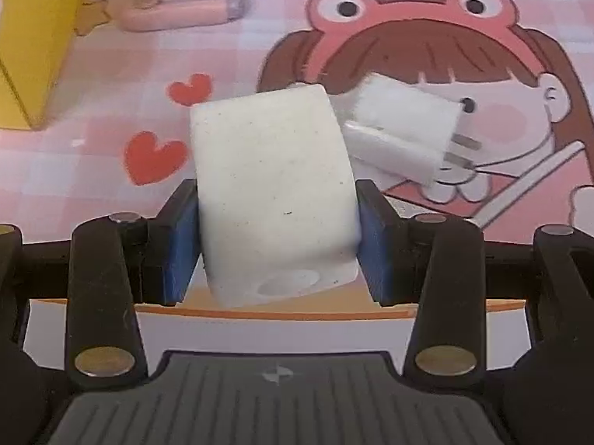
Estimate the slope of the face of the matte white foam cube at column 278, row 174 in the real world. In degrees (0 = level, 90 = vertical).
3°
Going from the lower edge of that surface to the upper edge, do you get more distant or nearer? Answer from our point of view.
more distant
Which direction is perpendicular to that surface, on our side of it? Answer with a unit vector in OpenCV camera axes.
x=0.01, y=-0.42, z=-0.91
